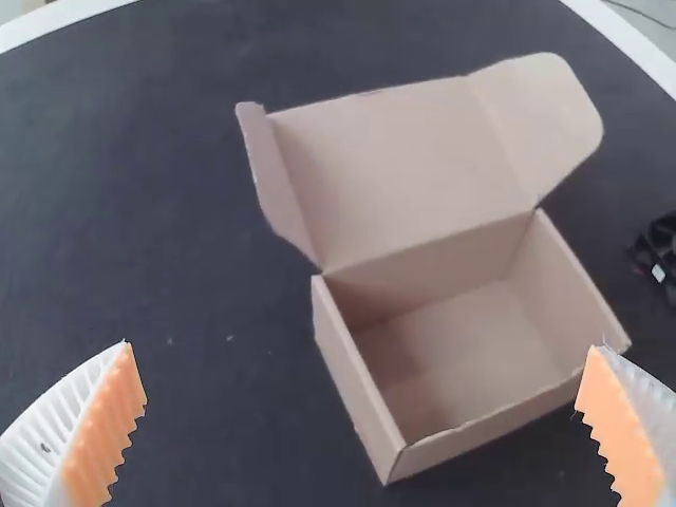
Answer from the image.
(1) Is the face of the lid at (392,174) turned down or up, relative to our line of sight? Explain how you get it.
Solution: Normal (right, down, forward): [0.16, -0.37, -0.91]
Result: up
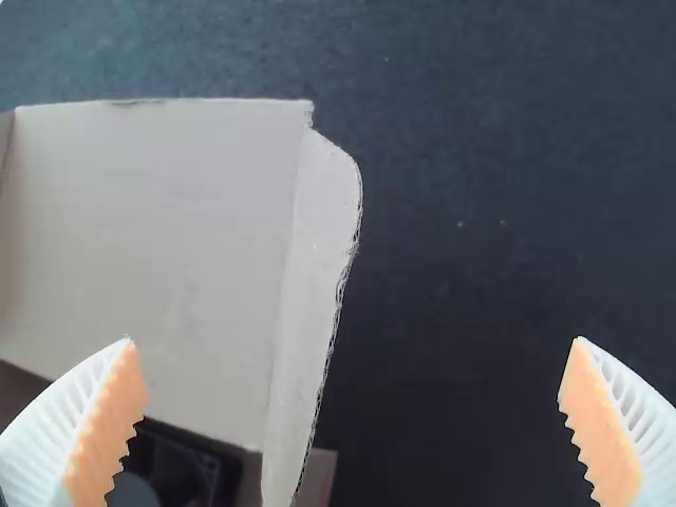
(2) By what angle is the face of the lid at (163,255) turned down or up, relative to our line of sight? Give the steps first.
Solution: Normal (right, down, forward): [-0.22, -0.13, -0.97]
Result: 9 degrees up
